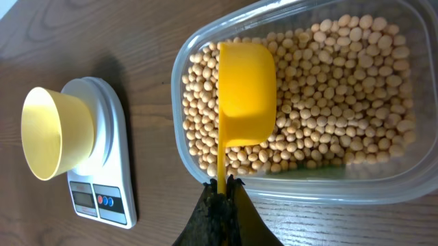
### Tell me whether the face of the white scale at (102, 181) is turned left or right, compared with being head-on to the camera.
Left.

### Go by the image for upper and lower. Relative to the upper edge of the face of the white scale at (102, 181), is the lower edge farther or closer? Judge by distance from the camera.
Farther.

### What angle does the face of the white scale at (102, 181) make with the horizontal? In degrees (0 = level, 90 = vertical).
7°.

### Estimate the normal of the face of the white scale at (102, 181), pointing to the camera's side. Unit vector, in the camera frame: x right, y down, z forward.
[-0.50, 0.16, -0.85]

